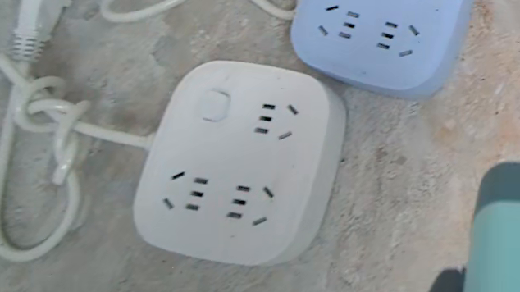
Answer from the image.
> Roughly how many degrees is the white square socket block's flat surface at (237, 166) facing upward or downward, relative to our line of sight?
Upward by 9 degrees
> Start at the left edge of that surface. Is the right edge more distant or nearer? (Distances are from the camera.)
Nearer
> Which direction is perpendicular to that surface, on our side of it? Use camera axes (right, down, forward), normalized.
x=-0.47, y=-0.15, z=-0.87
